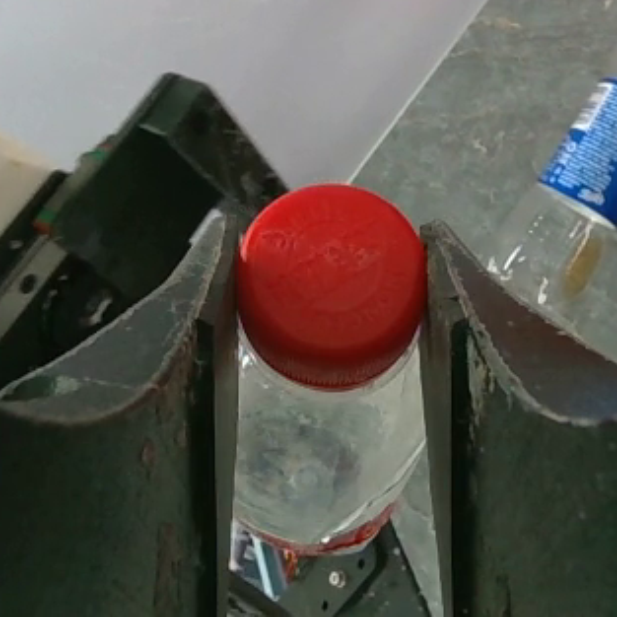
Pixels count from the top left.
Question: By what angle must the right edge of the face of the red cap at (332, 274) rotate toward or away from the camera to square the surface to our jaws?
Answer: turn it toward the camera by 1 degree

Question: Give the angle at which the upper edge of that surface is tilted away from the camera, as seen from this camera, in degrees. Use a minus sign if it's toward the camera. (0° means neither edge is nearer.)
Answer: 17

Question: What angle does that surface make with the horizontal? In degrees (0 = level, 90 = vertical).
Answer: 53 degrees

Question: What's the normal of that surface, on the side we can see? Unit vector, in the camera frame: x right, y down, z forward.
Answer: [-0.02, -0.25, -0.97]

